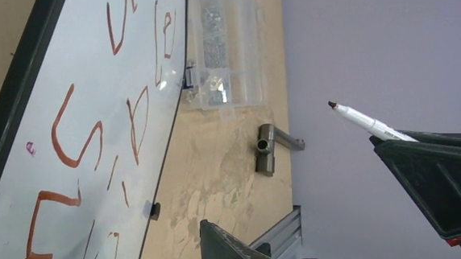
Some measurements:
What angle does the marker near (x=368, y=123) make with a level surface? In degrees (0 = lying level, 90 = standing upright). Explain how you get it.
Ends: right (x=413, y=145); left (x=327, y=103)
Axis, left to right (right, down, forward): [0.87, 0.43, 0.25]
Up: [0.89, -0.06, -0.45]
Result: 40°
